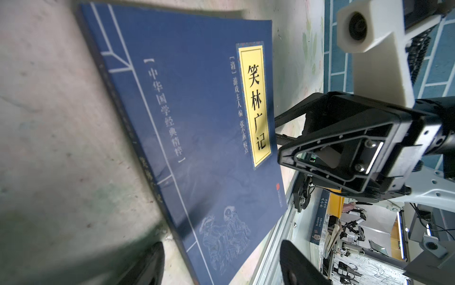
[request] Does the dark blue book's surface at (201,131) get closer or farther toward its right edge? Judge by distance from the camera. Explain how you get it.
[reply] Normal (right, down, forward): (0.72, 0.08, -0.69)
Result: farther
